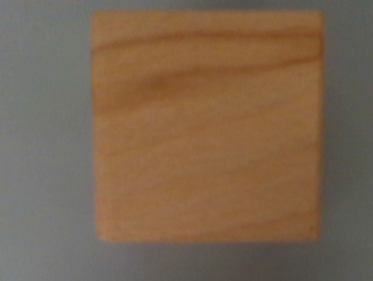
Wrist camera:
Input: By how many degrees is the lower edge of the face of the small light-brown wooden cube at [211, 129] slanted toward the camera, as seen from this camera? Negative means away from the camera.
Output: 7
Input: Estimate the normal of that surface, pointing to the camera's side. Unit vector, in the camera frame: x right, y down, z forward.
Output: [-0.02, -0.10, -0.99]
